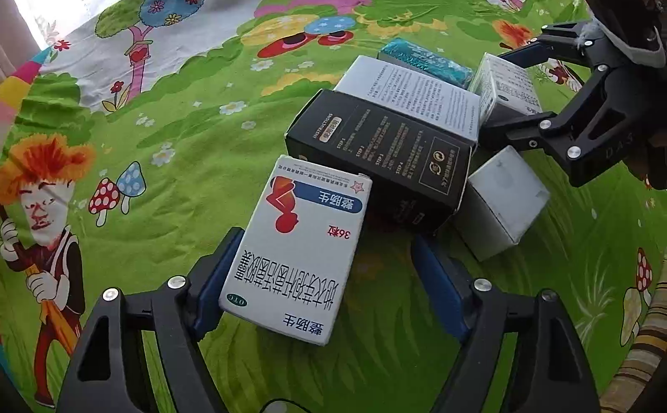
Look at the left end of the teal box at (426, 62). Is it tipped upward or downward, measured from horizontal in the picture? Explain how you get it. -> Ends: left (380, 45); right (471, 81)
Result: Upward
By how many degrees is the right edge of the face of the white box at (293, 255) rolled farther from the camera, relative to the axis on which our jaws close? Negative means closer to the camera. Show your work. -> Normal (right, down, forward): x=0.04, y=-0.39, z=-0.92
Line between the fingertips: x=1.00, y=0.00, z=0.03
Result: 1
